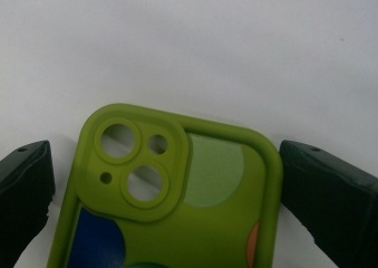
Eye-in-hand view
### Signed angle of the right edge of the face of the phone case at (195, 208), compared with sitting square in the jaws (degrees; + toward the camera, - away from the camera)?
3

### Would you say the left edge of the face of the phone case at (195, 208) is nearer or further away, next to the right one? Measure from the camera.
nearer

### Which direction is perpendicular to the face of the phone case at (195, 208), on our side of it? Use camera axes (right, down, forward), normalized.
x=0.14, y=-0.18, z=-0.97

